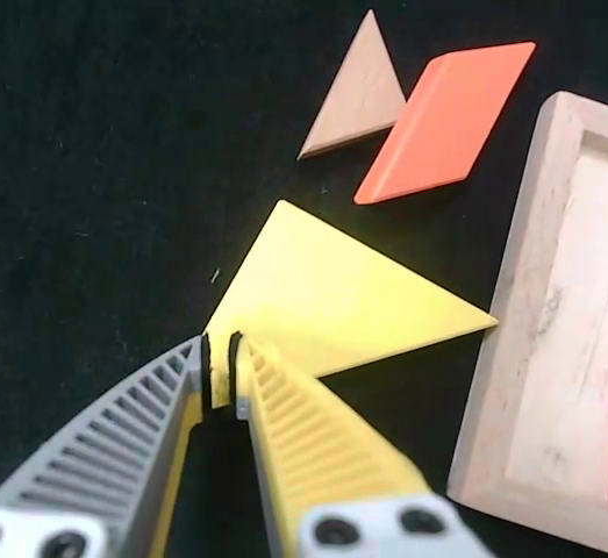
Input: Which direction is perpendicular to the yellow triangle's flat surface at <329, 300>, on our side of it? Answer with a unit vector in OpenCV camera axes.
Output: (0.08, -0.11, -0.99)
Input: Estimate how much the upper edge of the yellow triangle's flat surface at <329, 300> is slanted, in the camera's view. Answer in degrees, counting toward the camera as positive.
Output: -4
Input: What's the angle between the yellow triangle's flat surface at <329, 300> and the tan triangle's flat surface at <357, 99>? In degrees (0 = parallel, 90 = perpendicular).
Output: 4°.
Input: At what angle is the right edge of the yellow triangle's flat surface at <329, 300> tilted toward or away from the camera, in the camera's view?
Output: 8° away from the camera.
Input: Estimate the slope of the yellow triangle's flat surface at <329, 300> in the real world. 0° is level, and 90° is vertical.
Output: 6°.
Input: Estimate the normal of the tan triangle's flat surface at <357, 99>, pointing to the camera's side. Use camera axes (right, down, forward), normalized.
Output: (0.15, -0.11, -0.98)
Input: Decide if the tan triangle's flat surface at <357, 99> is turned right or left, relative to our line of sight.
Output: Right.
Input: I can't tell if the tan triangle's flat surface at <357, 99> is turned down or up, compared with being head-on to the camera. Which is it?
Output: Up.
